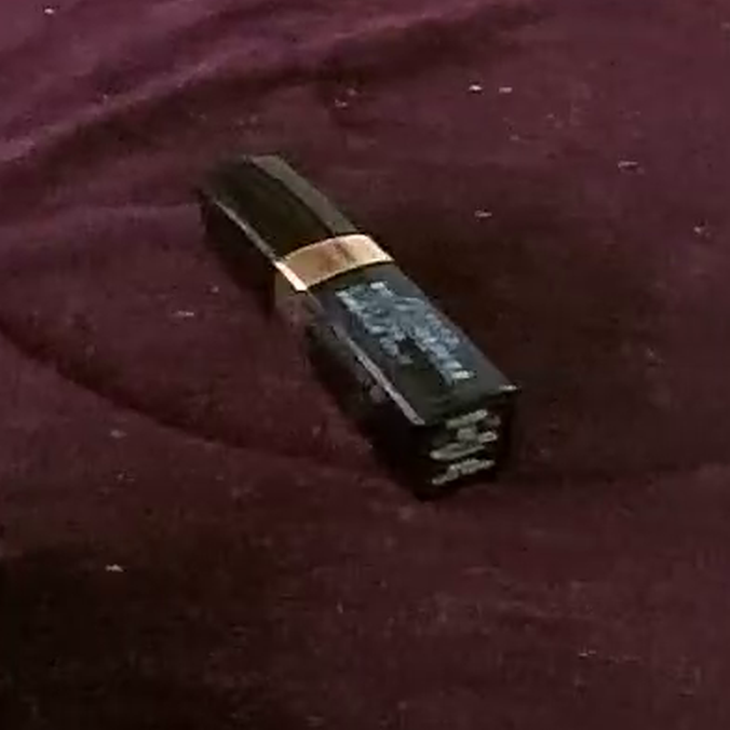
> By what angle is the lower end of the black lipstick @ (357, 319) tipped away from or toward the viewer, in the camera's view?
Toward by 44 degrees.
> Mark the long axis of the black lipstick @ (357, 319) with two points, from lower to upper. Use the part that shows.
(486, 480) and (219, 166)
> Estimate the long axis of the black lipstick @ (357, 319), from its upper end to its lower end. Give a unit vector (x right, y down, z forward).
[0.48, 0.59, -0.65]
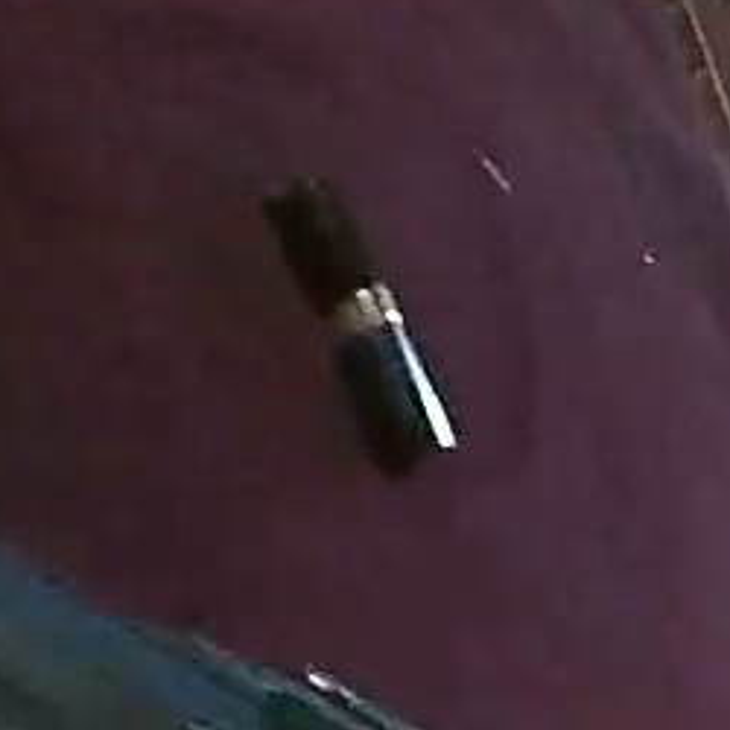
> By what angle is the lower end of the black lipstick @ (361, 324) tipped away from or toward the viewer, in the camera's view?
Toward by 5 degrees.
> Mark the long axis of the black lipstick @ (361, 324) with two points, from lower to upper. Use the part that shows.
(427, 467) and (289, 184)
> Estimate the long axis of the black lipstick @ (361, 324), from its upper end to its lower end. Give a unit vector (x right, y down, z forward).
[0.48, 0.88, -0.07]
